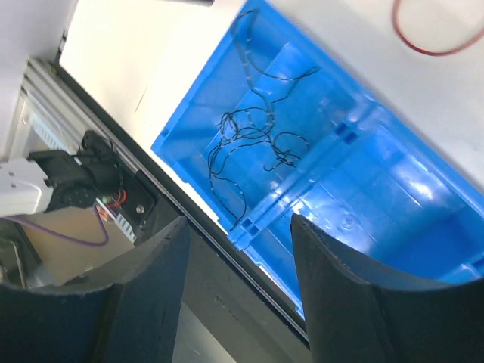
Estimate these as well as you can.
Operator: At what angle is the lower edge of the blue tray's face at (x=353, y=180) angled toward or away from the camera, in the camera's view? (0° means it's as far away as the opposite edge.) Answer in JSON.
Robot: {"direction": "away", "degrees": 10}
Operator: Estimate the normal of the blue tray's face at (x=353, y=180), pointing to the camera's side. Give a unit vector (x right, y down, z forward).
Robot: [-0.43, 0.19, -0.88]
